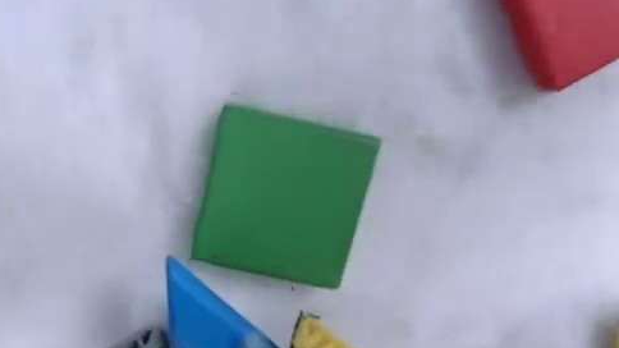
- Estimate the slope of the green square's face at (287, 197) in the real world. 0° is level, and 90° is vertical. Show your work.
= Normal (right, down, forward): [0.15, 0.12, -0.98]
Up: [0.16, 0.13, -0.98]
Result: 1 deg
